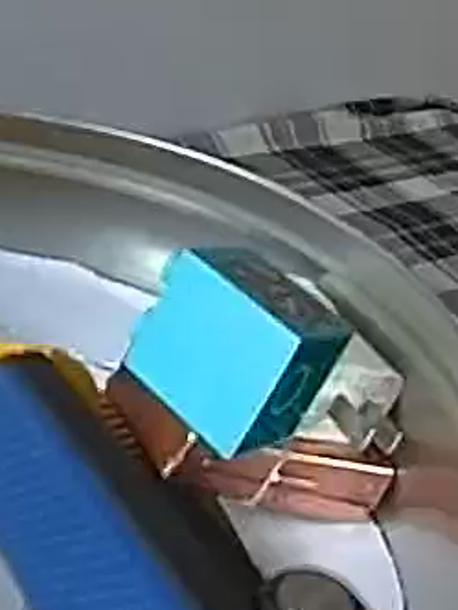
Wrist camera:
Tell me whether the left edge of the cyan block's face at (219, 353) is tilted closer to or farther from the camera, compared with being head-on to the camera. Farther from the camera.
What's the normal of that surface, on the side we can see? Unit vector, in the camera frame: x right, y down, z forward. (-0.47, 0.04, -0.88)
